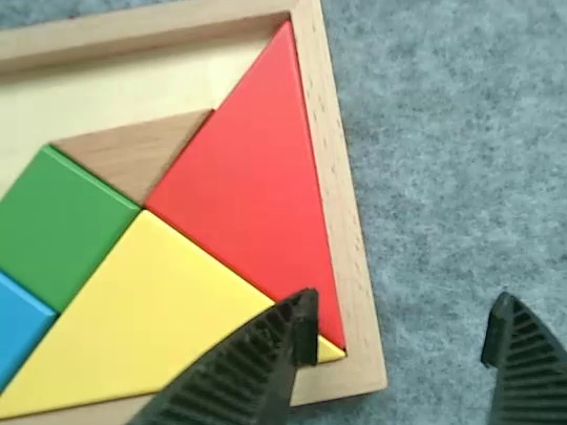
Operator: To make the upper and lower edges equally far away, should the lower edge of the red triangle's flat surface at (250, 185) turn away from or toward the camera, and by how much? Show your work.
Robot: Normal (right, down, forward): [-0.13, -0.16, -0.98]
Result: Turn it away from the camera by 12°
